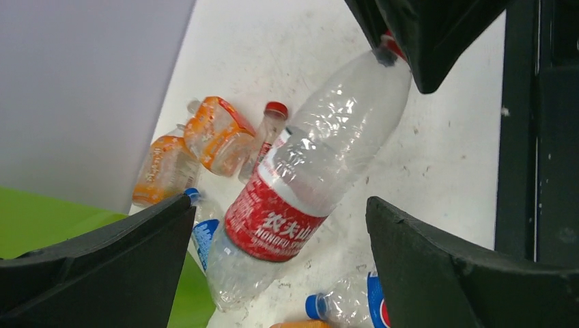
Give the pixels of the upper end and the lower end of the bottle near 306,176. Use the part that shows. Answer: 397,44 and 216,307
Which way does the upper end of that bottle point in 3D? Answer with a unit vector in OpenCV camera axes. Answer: x=0.56, y=-0.82, z=-0.11
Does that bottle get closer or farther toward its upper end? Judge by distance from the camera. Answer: Closer.
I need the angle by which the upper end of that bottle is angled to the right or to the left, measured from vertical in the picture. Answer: 34 degrees to the right.
